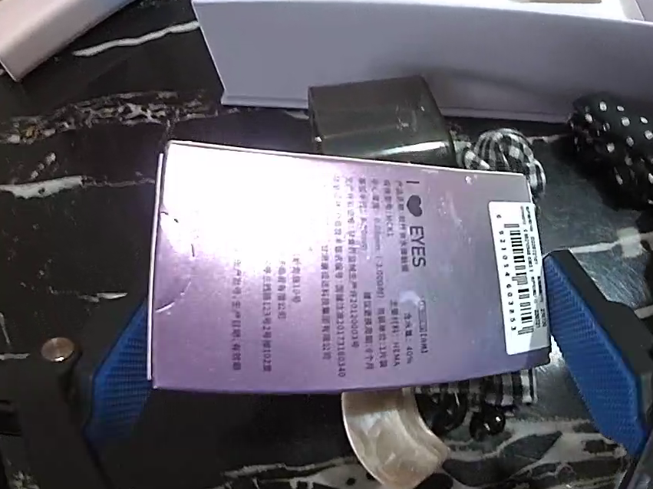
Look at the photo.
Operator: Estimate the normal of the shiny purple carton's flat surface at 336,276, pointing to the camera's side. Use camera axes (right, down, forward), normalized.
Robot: [0.25, -0.19, -0.95]
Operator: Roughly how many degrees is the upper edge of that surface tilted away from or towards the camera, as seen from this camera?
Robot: away by 8 degrees
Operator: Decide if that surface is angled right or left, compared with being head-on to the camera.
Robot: right
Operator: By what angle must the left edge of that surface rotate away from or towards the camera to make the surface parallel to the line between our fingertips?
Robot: turn it away from the camera by 18 degrees
